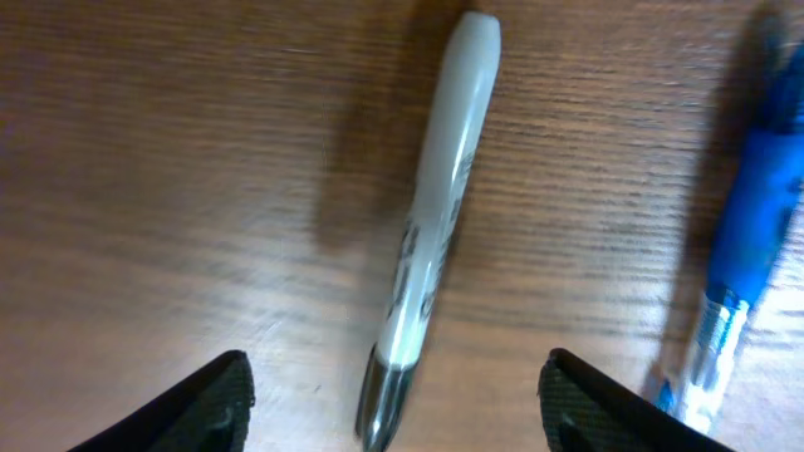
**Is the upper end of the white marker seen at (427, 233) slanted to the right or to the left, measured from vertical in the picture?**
Right

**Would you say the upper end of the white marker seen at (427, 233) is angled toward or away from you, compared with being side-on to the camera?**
Toward

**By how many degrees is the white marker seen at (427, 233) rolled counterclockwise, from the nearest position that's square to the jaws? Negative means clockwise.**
-11

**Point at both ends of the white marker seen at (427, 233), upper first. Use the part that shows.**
(484, 14) and (370, 451)

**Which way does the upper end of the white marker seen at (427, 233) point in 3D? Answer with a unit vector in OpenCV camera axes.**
x=0.20, y=-0.87, z=-0.45

